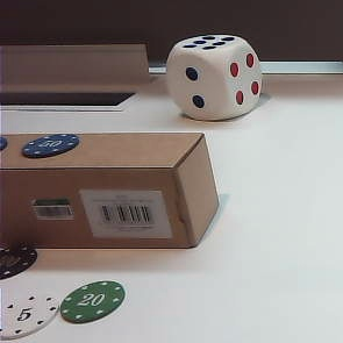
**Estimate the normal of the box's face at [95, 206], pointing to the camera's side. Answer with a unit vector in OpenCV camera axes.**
(-0.37, 0.42, -0.83)

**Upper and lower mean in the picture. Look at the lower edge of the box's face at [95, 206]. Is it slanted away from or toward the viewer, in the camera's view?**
away

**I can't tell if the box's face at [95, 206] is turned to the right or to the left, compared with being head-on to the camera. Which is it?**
left

